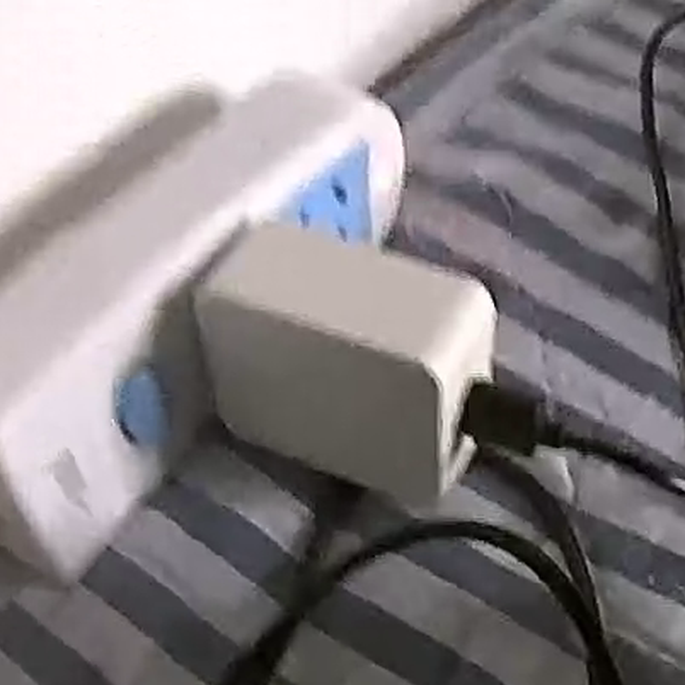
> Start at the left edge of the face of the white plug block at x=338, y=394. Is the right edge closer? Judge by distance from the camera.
yep
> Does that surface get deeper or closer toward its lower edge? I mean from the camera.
deeper
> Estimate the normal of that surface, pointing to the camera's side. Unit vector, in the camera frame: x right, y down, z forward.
(-0.47, 0.64, -0.61)
